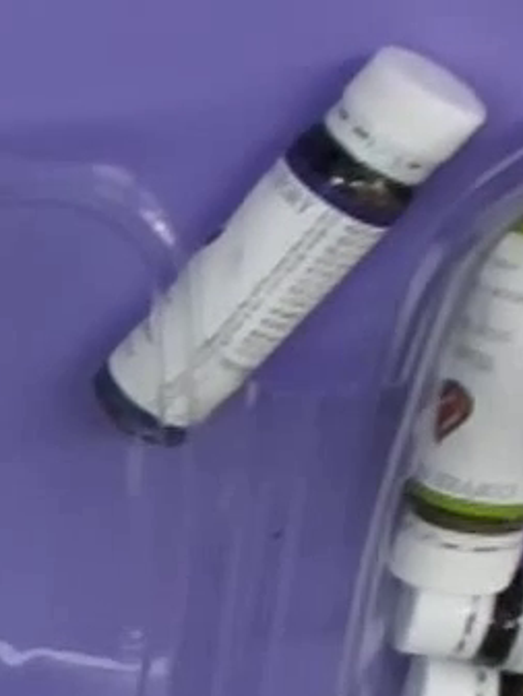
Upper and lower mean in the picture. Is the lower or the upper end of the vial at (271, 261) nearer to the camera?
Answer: The upper end
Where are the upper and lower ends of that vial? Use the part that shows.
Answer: (442, 67) and (122, 430)
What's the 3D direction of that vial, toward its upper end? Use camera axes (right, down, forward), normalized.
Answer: (0.60, -0.72, -0.34)
